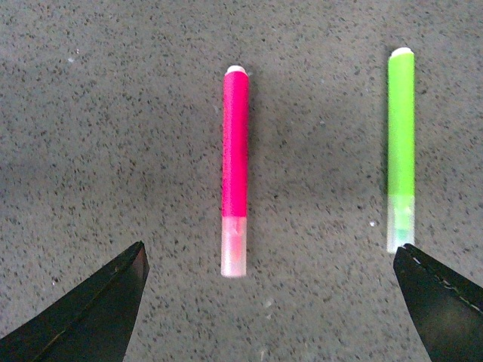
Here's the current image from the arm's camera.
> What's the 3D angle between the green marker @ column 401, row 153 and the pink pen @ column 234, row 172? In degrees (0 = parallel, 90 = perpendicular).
2°
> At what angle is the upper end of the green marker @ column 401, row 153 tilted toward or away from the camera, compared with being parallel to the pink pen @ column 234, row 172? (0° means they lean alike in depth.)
0°
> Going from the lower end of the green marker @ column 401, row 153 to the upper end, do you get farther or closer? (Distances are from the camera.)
farther
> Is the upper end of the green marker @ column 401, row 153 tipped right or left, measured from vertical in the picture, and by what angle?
0°
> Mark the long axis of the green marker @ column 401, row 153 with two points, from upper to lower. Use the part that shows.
column 401, row 48 and column 401, row 253
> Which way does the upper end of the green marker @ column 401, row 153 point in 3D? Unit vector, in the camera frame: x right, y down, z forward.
(0.06, -0.99, 0.12)
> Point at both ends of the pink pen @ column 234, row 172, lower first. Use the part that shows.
column 232, row 277 and column 236, row 65
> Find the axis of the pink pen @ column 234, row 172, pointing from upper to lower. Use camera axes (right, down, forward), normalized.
(-0.02, 0.99, -0.13)
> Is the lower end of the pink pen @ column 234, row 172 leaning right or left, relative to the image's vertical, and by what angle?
1° left
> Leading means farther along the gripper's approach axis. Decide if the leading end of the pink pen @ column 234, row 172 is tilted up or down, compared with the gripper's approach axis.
up
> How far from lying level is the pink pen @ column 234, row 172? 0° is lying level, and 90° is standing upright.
0°
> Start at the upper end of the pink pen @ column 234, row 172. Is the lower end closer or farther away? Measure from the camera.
closer
